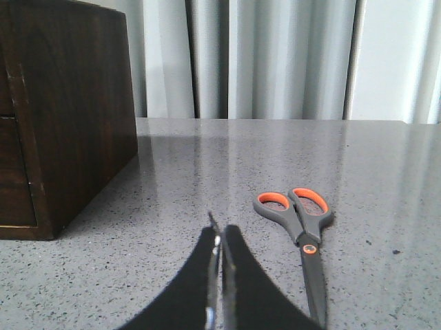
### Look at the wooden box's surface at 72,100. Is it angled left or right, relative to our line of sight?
Right

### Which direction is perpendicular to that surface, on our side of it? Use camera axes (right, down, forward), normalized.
x=1.00, y=0.04, z=-0.07

